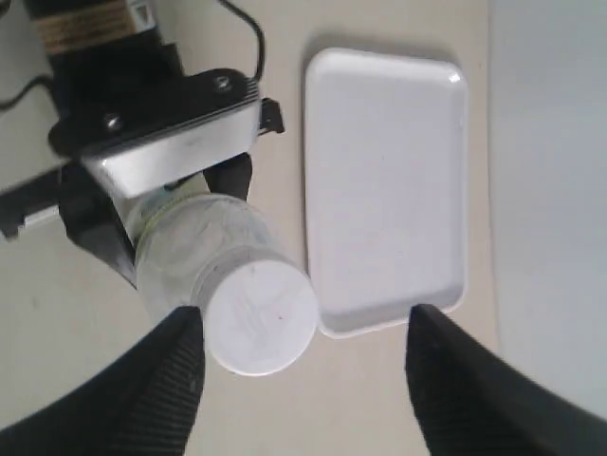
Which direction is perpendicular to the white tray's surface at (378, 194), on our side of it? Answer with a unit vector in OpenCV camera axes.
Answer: x=0.49, y=0.09, z=-0.87
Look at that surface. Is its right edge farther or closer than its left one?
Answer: Farther.
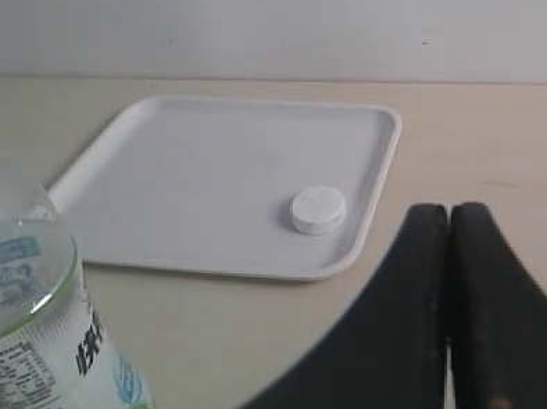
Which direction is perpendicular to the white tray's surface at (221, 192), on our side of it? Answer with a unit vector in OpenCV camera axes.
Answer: x=-0.20, y=-0.72, z=-0.66
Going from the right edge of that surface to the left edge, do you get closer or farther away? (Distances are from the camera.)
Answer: Farther away.
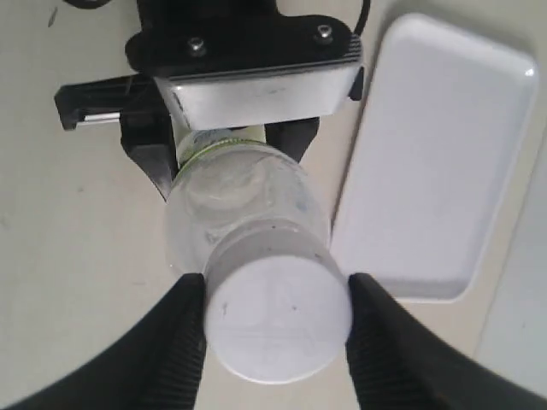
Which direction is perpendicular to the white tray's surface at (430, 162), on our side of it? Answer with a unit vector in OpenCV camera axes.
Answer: x=0.38, y=0.28, z=-0.88
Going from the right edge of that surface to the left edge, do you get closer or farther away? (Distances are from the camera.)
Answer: Closer.
